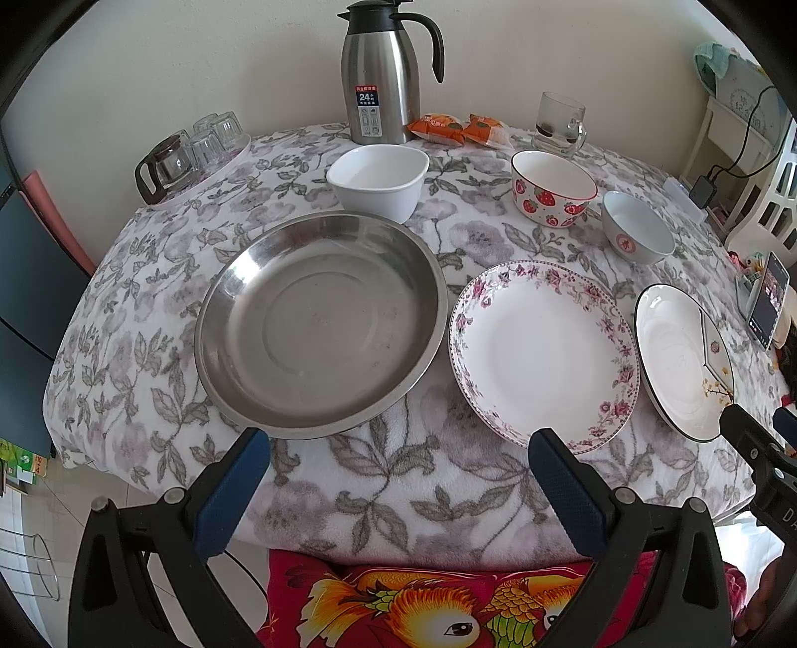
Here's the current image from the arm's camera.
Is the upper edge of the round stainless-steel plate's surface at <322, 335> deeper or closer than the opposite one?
Deeper
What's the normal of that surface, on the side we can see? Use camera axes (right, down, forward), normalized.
x=-0.06, y=-0.51, z=-0.86
